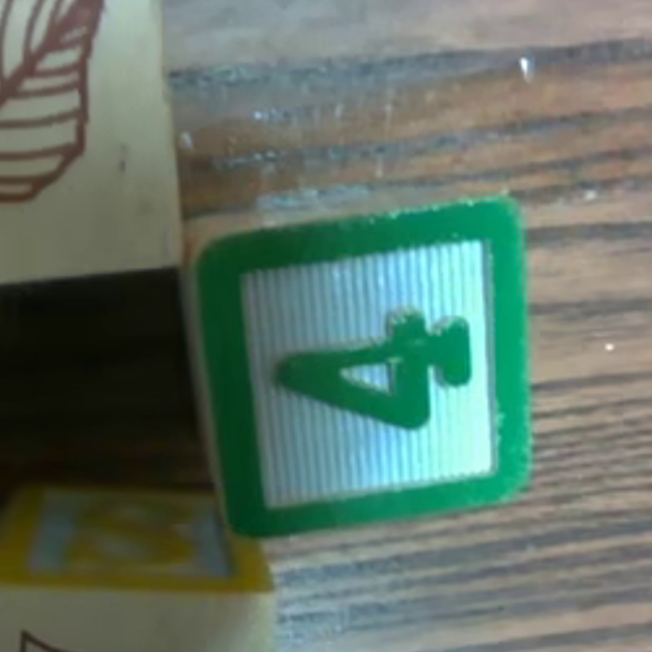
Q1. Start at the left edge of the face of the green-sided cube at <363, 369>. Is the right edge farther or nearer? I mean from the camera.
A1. Farther

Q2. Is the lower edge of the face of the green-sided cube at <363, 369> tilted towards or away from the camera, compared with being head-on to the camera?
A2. Away

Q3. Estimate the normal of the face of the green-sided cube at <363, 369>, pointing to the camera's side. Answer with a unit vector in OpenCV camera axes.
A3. [0.24, 0.15, -0.96]

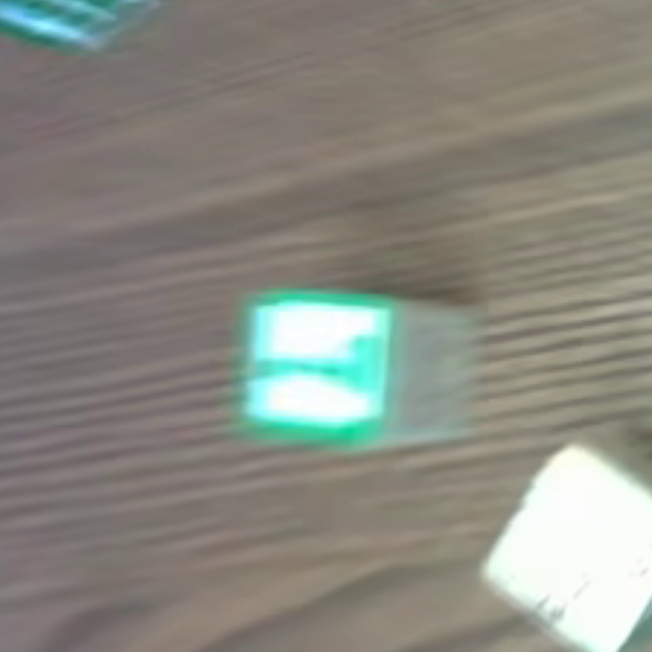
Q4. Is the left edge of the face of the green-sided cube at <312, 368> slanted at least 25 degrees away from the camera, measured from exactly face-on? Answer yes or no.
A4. Yes

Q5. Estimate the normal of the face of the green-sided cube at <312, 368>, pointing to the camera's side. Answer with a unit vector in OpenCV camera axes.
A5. [-0.66, 0.00, -0.75]

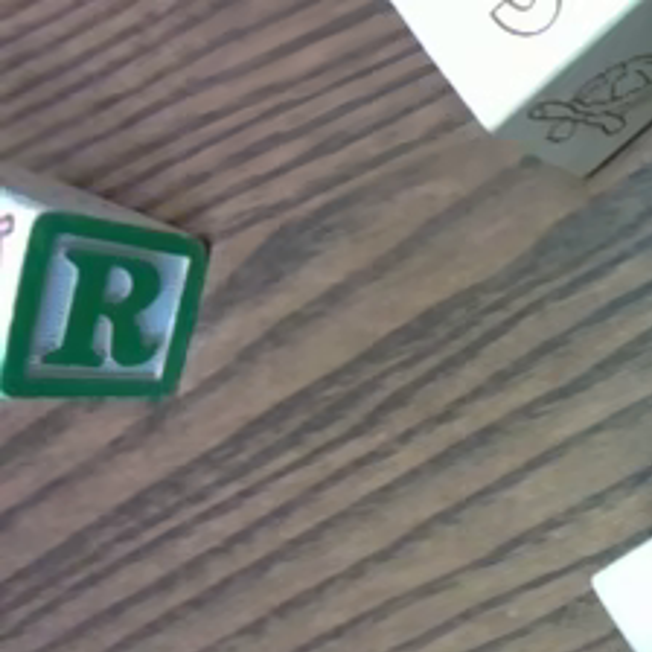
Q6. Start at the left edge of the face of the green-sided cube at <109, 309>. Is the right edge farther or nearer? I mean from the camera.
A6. Farther

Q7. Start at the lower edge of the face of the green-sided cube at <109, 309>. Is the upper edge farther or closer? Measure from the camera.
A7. Closer

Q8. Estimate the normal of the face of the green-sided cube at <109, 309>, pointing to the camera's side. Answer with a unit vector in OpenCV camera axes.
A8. [0.73, 0.29, -0.61]

